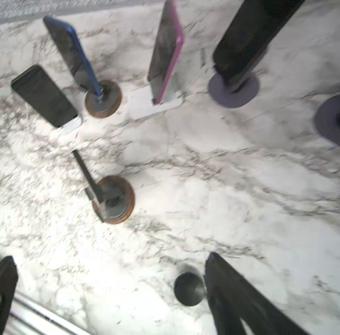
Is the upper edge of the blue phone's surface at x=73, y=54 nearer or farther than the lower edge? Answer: nearer
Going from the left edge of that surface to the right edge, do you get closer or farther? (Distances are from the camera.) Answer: closer
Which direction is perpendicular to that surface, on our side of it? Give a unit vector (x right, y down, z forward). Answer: (-0.55, 0.78, -0.29)
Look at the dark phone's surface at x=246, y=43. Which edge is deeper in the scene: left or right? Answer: the left edge
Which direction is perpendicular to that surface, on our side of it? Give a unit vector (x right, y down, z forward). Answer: (-0.89, 0.21, -0.40)
